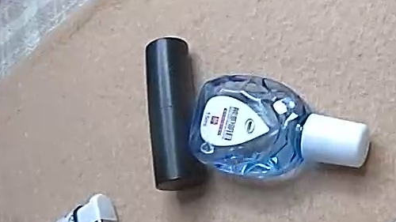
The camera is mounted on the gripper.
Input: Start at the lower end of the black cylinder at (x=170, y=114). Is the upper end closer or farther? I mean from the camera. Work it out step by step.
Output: Ends: upper (x=168, y=37); lower (x=175, y=191)
Axis, lower to upper (right, down, forward): [-0.06, -0.93, 0.35]
Result: Farther.
